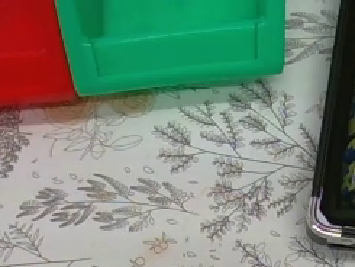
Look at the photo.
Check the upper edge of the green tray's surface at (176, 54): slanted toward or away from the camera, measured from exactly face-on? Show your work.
Normal (right, down, forward): [0.01, 0.49, -0.87]
Result: Toward
